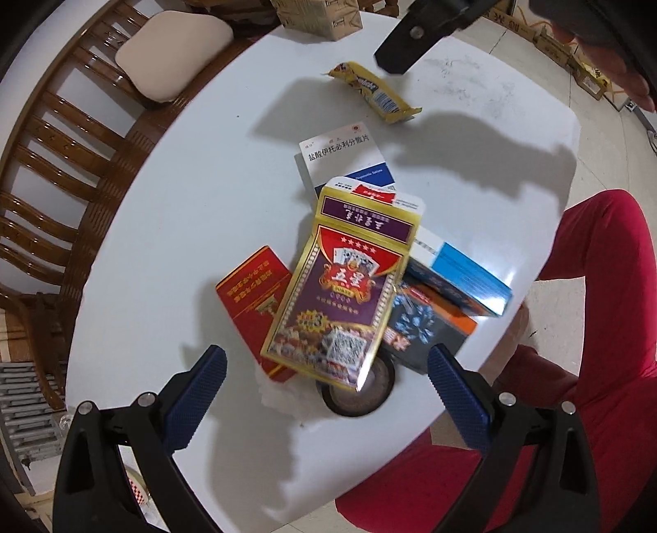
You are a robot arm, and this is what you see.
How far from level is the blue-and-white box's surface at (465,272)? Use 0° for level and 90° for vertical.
1 degree
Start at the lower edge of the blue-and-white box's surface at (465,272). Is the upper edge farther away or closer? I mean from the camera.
Farther away
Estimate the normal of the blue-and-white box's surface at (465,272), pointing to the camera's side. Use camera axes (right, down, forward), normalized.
x=-0.21, y=-0.16, z=-0.96
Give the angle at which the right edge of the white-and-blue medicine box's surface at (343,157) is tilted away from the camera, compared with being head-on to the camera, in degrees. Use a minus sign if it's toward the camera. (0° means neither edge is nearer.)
-11
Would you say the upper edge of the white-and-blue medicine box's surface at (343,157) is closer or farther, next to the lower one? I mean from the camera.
Farther
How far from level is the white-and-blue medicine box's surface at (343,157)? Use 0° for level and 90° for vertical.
1 degree
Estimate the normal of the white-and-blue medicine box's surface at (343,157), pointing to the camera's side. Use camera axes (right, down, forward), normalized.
x=-0.22, y=-0.15, z=-0.96
